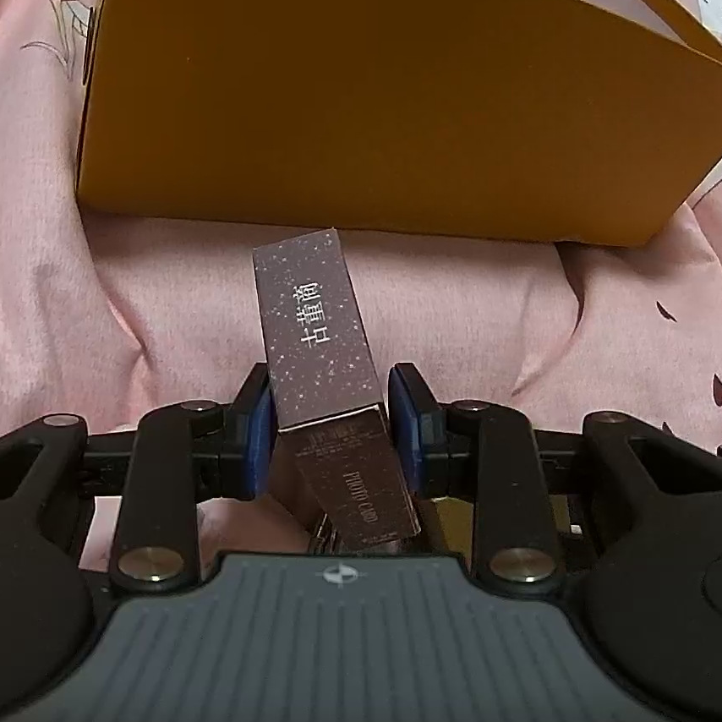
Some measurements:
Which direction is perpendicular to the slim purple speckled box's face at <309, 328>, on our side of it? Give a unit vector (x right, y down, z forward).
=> [-0.14, -0.58, -0.80]
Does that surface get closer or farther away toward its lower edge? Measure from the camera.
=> Closer.
